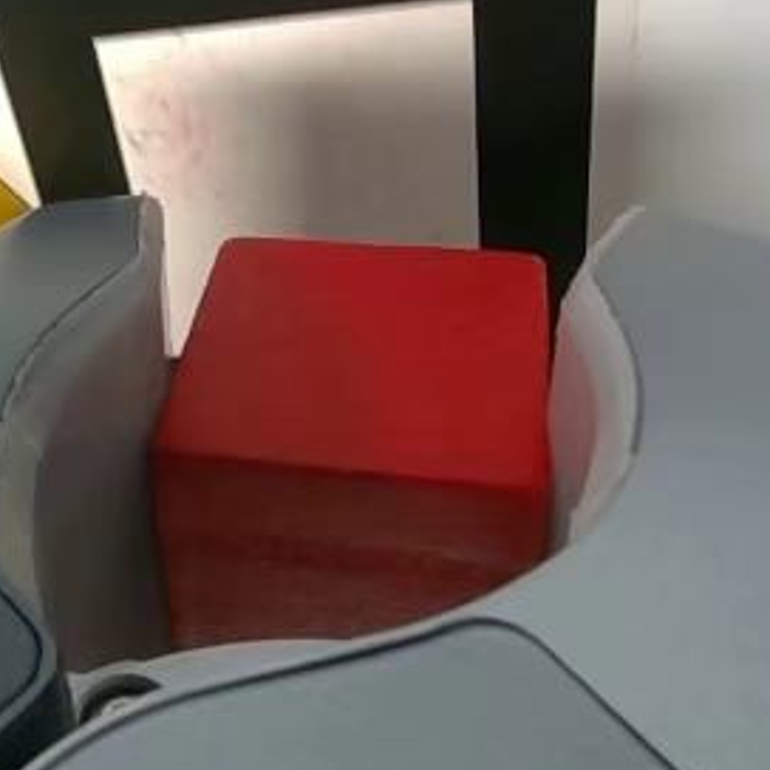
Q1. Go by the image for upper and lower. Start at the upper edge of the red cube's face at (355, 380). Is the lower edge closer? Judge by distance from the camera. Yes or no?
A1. yes

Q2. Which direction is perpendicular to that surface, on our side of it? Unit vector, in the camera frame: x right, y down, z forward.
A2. [0.02, -0.73, -0.69]

